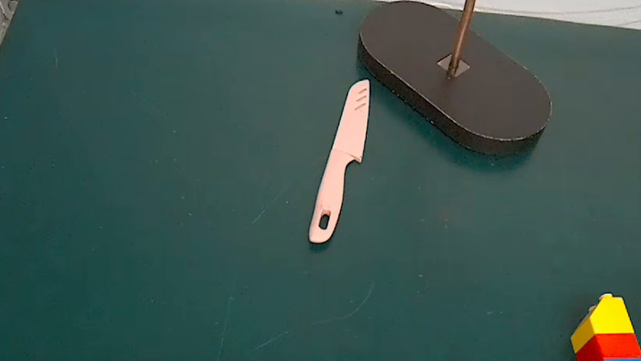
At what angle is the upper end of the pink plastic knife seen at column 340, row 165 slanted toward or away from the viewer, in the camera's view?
46 degrees away
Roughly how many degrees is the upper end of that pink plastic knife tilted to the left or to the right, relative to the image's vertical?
17 degrees right
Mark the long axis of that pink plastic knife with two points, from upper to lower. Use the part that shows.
column 366, row 79 and column 315, row 243
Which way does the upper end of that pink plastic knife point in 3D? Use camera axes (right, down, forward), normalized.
(0.26, -0.68, 0.68)
